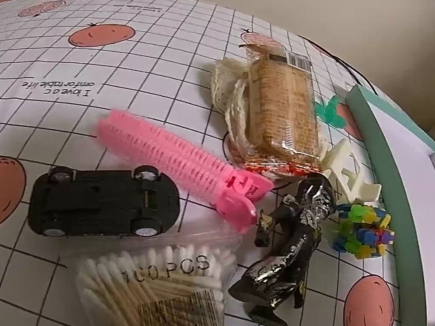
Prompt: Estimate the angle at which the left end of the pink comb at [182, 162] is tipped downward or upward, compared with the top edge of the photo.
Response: 28° upward

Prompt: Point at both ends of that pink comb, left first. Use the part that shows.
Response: [98, 123] and [263, 209]

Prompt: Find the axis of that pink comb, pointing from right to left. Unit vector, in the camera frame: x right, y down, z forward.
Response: (-0.87, -0.49, 0.04)

